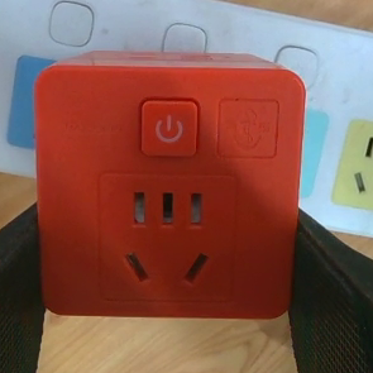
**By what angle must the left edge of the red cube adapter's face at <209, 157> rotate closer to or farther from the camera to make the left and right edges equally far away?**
turn it 4° farther from the camera

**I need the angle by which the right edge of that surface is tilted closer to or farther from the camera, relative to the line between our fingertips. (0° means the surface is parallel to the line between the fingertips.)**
1° farther from the camera

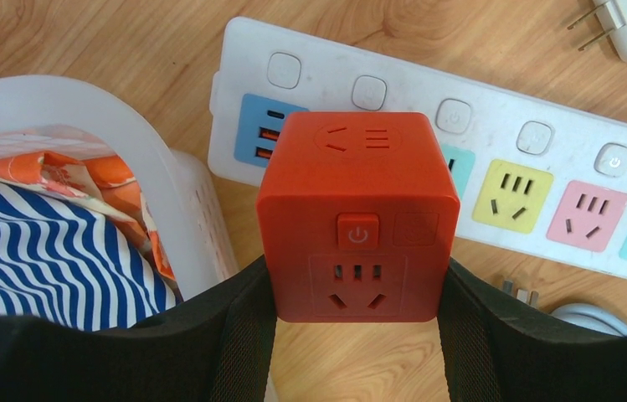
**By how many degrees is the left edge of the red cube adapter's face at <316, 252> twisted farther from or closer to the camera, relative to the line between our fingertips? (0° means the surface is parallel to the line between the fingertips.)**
3° closer to the camera

